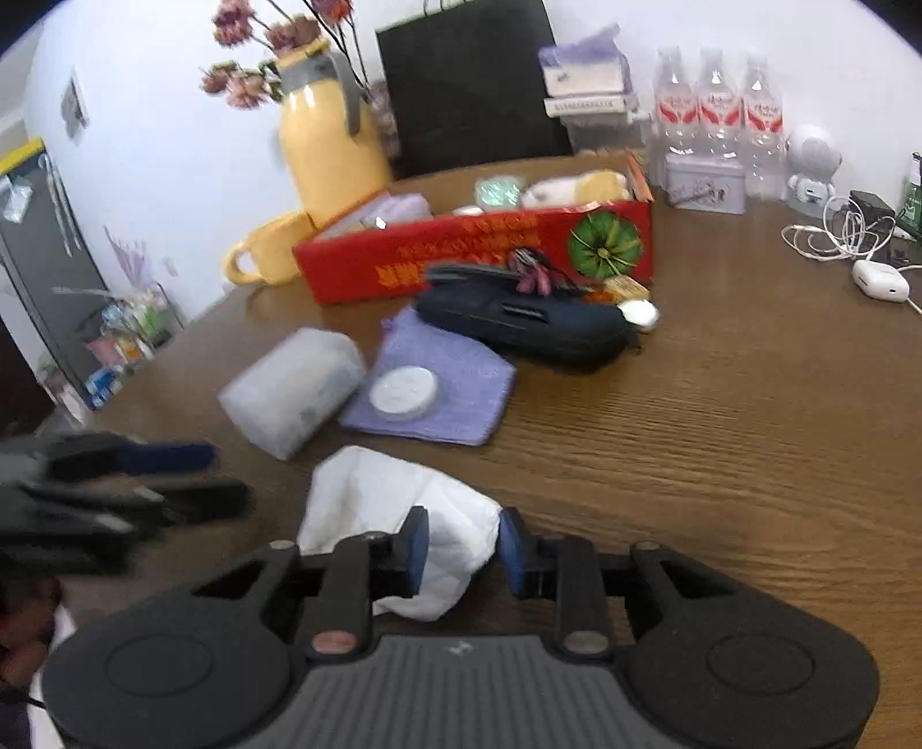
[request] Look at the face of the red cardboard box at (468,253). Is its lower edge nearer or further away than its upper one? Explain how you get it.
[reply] Normal (right, down, forward): (-0.27, 0.66, -0.71)
Result: Further away
